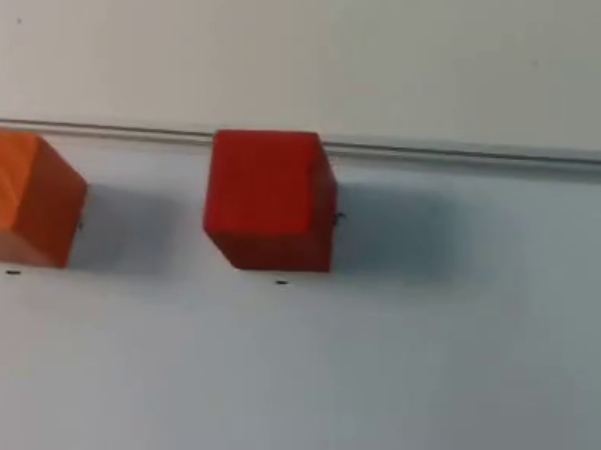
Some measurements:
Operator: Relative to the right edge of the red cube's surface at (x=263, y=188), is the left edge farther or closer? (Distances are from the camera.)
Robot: farther
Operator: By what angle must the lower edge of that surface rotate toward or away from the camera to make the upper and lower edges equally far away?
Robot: turn it away from the camera by 27 degrees
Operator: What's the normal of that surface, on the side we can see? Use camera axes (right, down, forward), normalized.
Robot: x=-0.22, y=-0.41, z=-0.89
